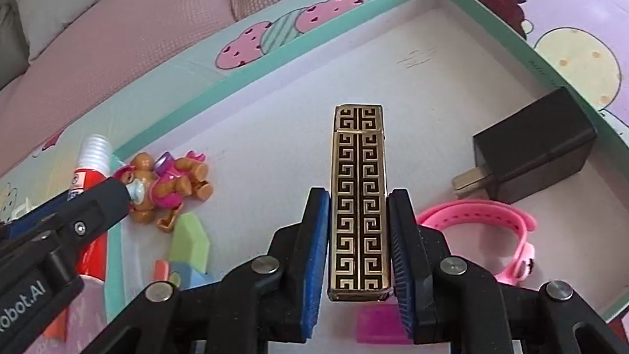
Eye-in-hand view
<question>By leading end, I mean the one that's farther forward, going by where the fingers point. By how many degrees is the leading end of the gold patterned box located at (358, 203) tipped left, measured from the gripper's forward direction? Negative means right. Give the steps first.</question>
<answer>Ends: upper (358, 104); lower (357, 301)
Axis, lower to upper (right, down, forward): [0.09, -0.81, 0.58]
Fingers: [0.10, -0.44, 0.89]
Result: -1</answer>
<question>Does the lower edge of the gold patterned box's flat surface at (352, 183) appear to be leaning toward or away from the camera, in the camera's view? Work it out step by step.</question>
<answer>Normal (right, down, forward): [-0.11, -0.59, -0.80]
Result: Toward the camera</answer>
